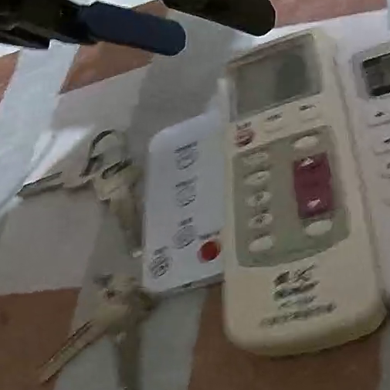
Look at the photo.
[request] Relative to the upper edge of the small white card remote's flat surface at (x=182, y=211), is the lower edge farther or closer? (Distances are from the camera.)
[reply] Closer.
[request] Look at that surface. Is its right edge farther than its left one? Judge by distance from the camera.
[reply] No.
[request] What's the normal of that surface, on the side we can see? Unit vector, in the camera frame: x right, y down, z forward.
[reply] [-0.53, -0.55, -0.64]
